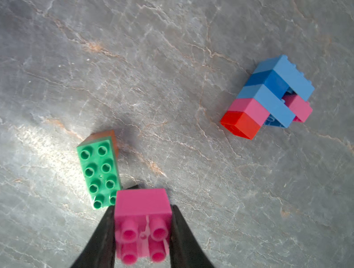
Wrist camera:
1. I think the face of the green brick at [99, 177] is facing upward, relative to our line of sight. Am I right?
nope
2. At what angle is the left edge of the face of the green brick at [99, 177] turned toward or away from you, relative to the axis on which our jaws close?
toward by 8 degrees
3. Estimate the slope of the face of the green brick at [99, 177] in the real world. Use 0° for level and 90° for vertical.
2 degrees
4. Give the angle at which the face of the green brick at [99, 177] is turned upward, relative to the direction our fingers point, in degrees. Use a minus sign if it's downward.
19
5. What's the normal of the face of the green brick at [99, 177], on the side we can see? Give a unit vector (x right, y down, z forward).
[0.36, 0.15, -0.92]
